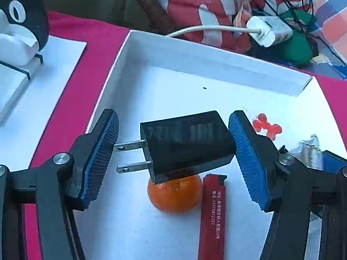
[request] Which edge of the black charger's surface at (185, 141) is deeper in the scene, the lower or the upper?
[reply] upper
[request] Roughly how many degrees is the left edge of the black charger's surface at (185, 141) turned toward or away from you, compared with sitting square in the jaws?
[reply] toward by 5°
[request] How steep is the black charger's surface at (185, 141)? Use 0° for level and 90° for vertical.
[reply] 8°
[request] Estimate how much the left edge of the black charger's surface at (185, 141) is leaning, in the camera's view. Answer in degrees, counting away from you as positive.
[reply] -9
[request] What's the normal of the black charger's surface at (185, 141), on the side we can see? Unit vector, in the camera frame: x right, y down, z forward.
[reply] (0.10, -0.47, -0.88)
